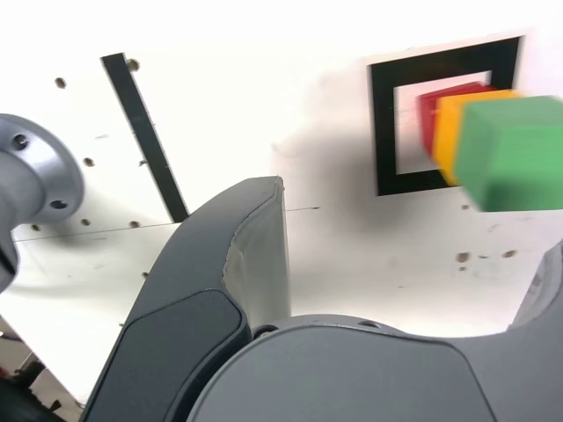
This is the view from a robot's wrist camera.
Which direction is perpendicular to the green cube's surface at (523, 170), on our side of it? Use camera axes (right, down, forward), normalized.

[-0.17, 0.50, -0.85]

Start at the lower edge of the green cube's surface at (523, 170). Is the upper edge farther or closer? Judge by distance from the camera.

Closer.

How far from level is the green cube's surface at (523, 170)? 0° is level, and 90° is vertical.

5 degrees.

